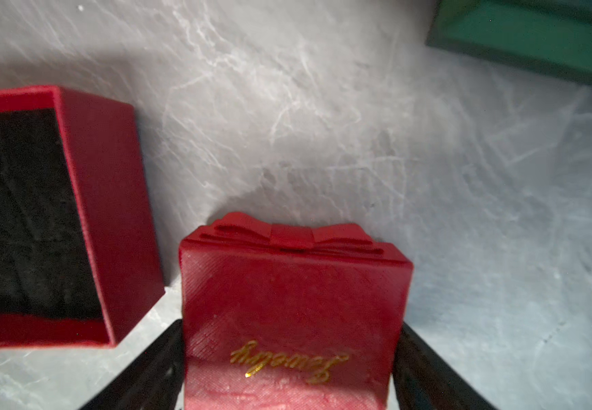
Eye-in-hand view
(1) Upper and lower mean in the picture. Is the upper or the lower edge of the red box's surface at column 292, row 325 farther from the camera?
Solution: lower
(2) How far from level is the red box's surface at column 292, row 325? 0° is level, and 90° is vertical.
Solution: 1°
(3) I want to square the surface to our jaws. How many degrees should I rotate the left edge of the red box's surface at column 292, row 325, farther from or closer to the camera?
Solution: turn it closer to the camera by 1°
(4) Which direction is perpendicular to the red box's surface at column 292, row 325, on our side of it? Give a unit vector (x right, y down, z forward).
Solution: x=0.00, y=0.20, z=-0.98
